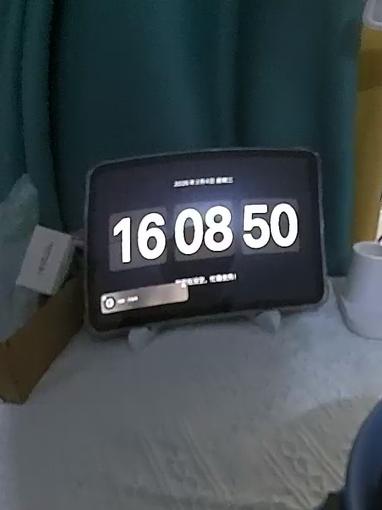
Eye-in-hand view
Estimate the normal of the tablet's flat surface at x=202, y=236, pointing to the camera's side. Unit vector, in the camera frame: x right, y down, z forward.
[-0.02, -0.18, -0.98]
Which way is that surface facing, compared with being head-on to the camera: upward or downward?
Upward
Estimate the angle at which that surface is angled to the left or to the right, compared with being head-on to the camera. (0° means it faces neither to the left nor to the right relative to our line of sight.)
0 degrees
